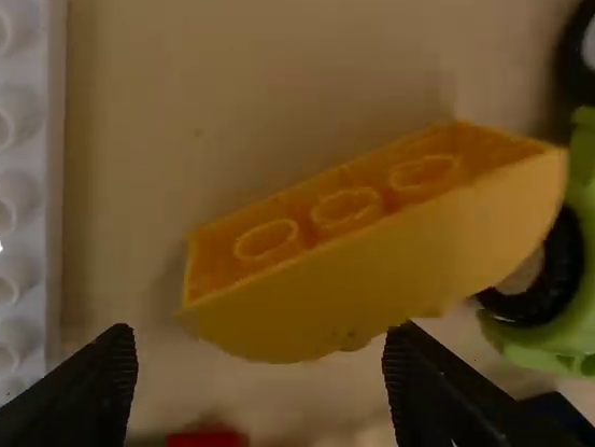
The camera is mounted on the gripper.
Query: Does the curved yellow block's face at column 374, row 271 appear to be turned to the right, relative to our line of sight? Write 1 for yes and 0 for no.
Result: 1
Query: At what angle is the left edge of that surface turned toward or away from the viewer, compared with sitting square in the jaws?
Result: 3 deg toward
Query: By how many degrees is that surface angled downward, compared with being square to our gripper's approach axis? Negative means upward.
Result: -6
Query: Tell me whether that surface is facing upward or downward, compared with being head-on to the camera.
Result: Down
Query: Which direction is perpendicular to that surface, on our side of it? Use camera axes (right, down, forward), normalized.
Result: [0.13, 0.41, -0.90]
